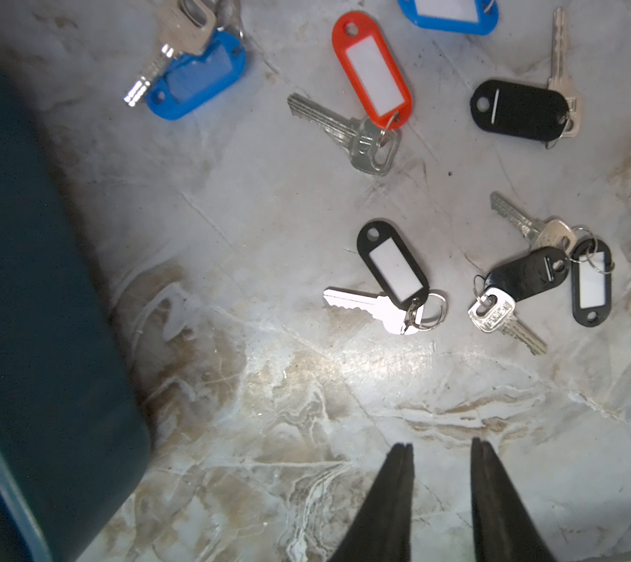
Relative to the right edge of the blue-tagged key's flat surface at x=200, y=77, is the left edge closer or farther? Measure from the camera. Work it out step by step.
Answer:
Normal (right, down, forward): x=-0.38, y=0.11, z=-0.92
Result: farther
